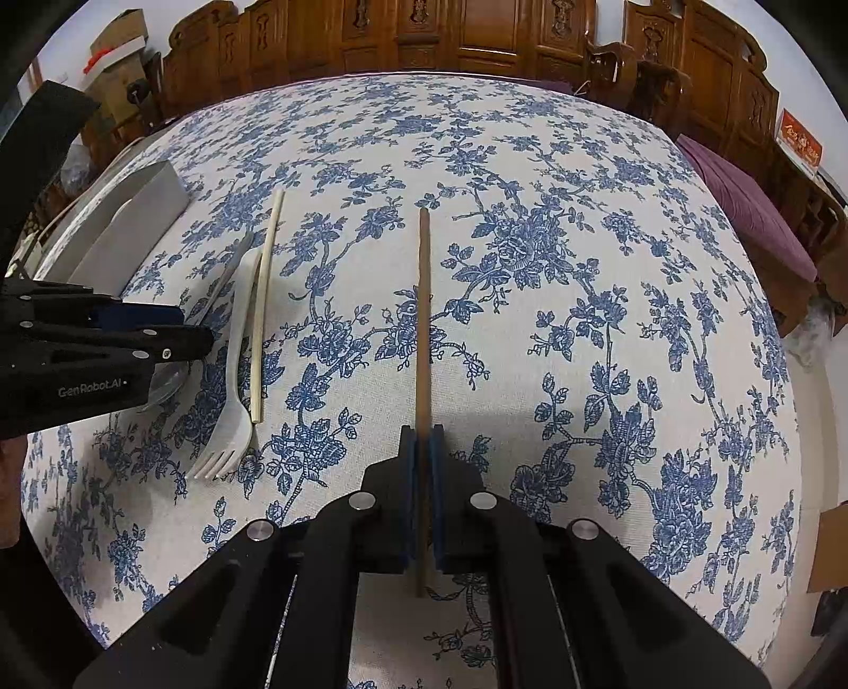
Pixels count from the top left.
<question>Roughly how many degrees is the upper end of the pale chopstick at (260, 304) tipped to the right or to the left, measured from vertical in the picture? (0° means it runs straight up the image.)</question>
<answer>right by 6°</answer>
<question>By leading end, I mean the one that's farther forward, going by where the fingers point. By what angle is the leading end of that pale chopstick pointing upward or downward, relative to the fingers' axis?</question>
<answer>up by 46°</answer>
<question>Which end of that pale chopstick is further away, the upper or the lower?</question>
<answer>upper</answer>
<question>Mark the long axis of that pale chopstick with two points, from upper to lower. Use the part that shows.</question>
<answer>(280, 186) and (255, 423)</answer>
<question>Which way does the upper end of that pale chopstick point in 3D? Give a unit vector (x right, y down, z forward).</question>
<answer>x=-0.21, y=-0.84, z=0.50</answer>
